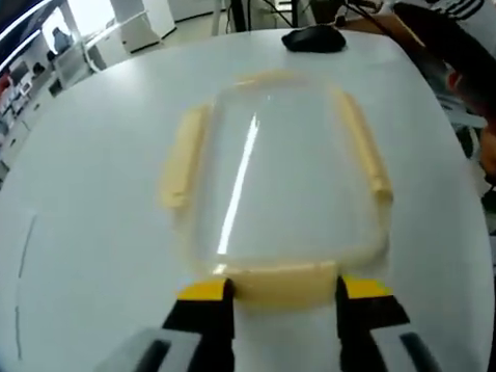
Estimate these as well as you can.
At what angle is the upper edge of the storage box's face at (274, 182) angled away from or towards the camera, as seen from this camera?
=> away from the camera by 32 deg
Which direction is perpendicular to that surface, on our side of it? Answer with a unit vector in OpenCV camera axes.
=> [-0.21, -0.52, -0.83]
